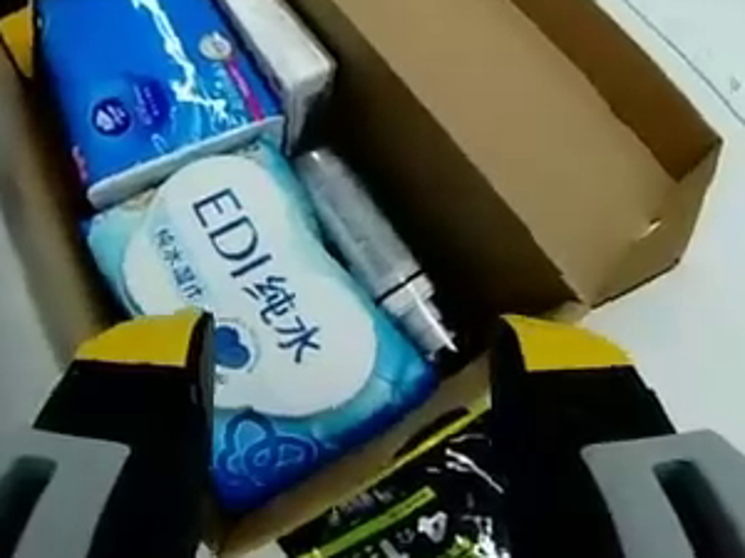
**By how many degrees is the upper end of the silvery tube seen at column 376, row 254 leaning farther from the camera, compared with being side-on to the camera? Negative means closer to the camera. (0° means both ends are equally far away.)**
7

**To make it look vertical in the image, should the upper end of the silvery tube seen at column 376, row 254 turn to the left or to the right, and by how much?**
turn it to the right by 36°

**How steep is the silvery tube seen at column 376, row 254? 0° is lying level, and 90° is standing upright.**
2°

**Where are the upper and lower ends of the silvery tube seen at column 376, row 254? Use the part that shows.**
column 305, row 152 and column 449, row 353

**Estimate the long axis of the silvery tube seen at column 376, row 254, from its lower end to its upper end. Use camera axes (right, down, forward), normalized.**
(-0.57, -0.82, 0.09)

